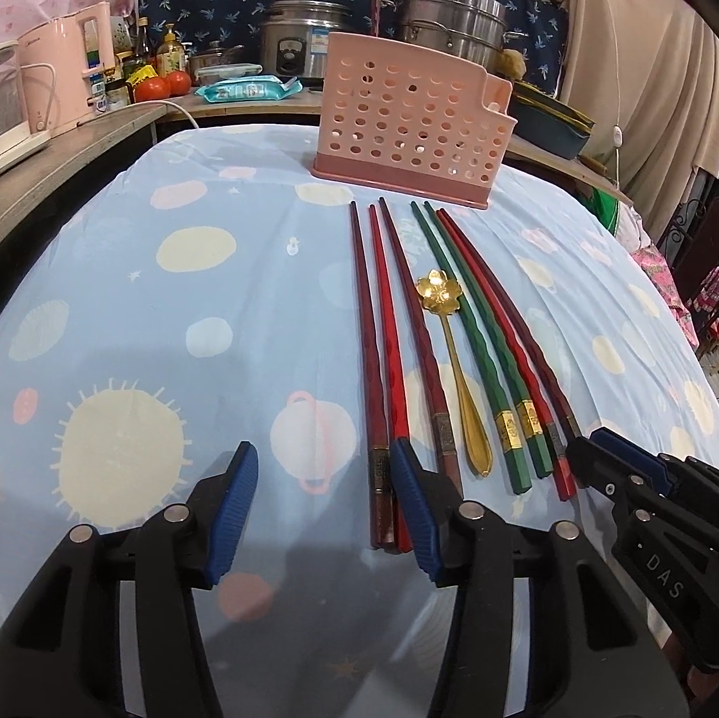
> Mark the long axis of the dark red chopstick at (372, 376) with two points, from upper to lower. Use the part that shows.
(352, 201) and (383, 551)
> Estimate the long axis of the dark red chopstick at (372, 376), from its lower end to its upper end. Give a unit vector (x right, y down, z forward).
(-0.06, -0.80, 0.60)
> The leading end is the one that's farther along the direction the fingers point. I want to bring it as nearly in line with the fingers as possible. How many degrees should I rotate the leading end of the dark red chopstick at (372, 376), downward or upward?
Turn it 37° downward
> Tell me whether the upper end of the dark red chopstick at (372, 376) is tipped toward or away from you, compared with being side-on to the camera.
Away from me
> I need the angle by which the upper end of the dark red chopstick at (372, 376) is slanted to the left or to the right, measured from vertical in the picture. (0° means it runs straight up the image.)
5° to the left
